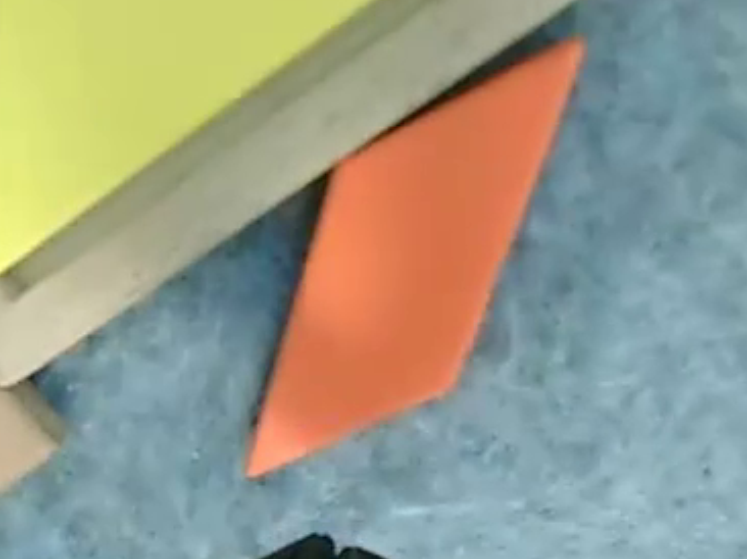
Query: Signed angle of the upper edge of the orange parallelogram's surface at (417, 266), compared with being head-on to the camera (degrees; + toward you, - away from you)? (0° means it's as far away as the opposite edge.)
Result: 15
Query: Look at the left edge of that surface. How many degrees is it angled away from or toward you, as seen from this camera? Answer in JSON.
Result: {"direction": "none", "degrees": 0}
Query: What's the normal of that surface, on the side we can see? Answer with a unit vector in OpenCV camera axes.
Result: [-0.04, 0.28, -0.96]
